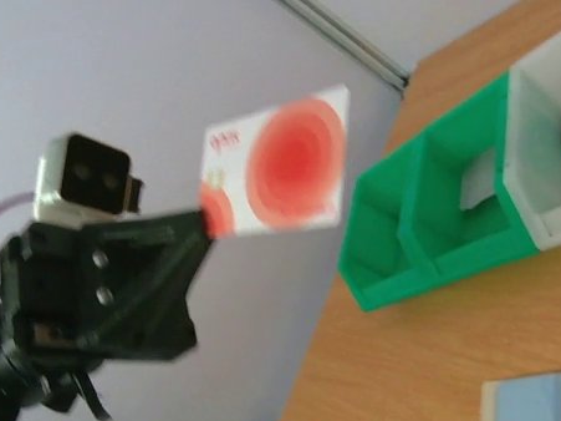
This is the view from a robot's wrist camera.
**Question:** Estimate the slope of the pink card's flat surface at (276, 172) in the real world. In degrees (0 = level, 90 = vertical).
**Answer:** 29°

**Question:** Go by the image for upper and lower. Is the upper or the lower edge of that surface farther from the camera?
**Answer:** The upper edge

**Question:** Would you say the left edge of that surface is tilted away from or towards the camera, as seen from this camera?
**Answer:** Away from the camera

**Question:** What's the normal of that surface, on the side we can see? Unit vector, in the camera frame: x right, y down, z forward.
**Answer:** (-0.66, -0.24, -0.71)

